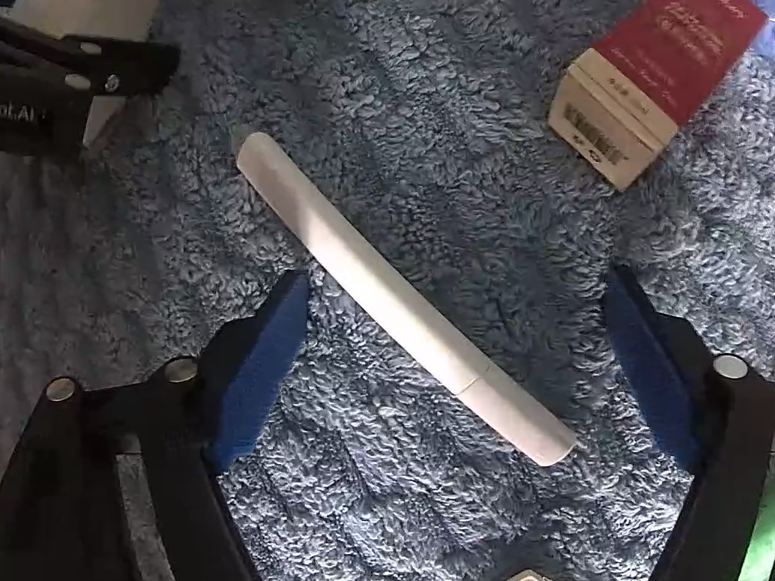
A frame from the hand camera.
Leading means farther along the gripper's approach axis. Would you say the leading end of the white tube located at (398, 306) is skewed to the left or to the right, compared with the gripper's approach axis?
left
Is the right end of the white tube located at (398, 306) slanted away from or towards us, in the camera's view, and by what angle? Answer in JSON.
{"direction": "towards", "degrees": 7}
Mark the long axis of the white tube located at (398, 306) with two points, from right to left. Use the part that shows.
(567, 456) and (245, 138)
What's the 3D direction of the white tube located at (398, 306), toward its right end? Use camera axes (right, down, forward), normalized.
[0.70, 0.71, -0.13]
